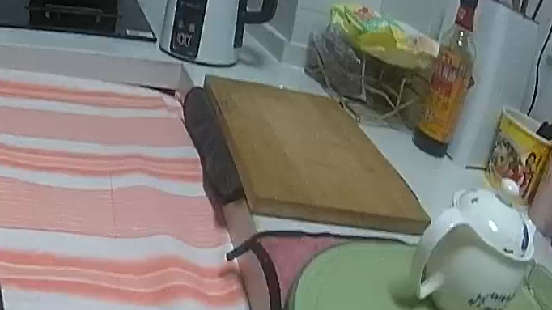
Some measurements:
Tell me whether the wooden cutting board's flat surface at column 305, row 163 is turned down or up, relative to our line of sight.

up

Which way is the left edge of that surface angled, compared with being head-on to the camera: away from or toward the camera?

toward

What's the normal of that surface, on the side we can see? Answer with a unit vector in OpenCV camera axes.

[0.29, -0.87, -0.41]

